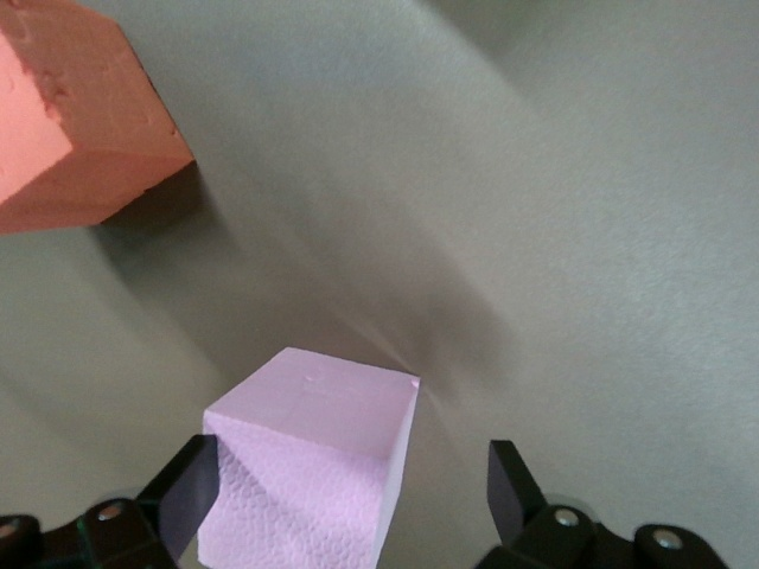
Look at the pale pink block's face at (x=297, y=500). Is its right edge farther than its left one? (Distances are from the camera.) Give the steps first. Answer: Normal (right, down, forward): [-0.21, 0.18, -0.96]
Result: No.
